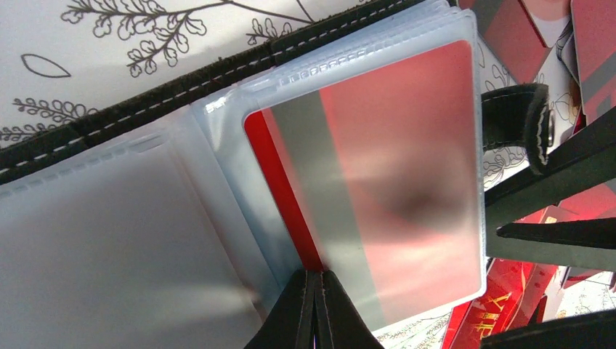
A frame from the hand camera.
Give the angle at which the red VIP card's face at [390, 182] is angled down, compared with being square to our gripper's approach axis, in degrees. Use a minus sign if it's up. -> 1
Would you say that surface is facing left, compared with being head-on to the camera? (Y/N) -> N
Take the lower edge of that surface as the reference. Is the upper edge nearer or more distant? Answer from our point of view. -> Nearer.
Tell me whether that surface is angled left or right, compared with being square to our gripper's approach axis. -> Right.
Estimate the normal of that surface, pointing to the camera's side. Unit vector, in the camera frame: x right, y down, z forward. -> x=0.21, y=0.43, z=-0.88
